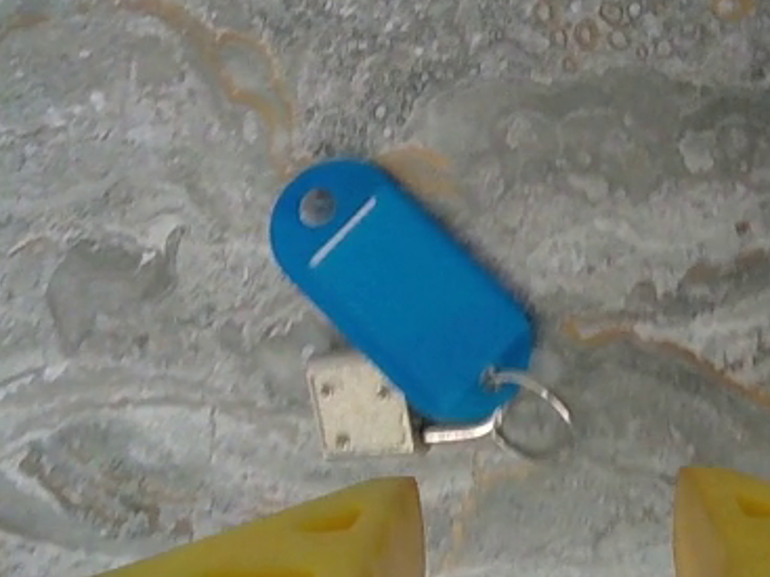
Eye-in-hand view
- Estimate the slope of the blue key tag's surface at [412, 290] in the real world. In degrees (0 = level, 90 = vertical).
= 18 degrees
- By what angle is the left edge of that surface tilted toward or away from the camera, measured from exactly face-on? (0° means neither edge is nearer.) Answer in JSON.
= {"direction": "away", "degrees": 13}
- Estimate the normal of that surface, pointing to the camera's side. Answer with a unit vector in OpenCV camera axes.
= (-0.26, -0.03, -0.96)
